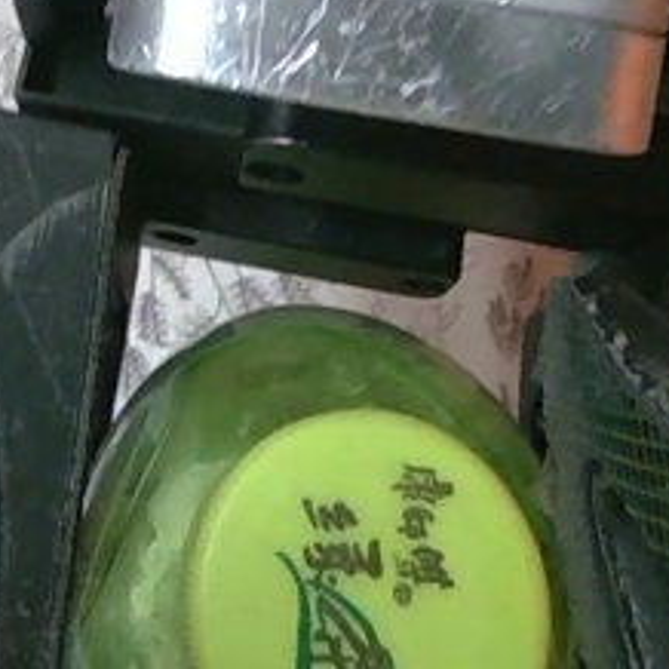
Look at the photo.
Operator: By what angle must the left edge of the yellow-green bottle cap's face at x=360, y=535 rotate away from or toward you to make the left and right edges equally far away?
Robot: Turn it 8° away from me
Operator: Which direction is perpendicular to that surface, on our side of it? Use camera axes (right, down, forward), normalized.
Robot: (0.12, -0.08, -0.99)
